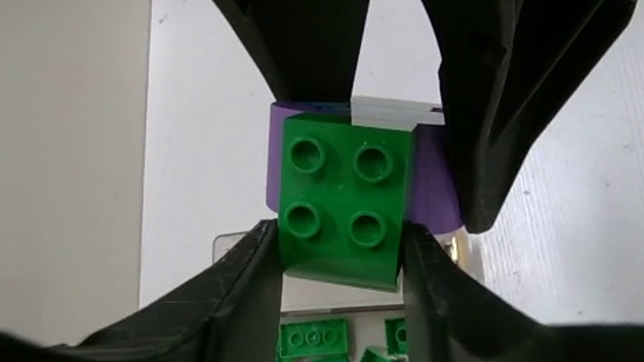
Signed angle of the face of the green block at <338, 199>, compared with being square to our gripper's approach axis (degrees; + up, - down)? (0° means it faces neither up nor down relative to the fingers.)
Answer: 42
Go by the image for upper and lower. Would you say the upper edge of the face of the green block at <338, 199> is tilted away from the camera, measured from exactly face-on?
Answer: No
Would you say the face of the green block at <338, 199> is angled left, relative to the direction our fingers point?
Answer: Yes
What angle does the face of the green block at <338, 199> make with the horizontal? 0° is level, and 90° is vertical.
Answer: 29 degrees
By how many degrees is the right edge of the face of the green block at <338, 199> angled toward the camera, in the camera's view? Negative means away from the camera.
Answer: 12
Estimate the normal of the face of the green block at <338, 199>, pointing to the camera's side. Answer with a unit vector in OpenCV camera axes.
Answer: (-0.24, 0.17, -0.96)
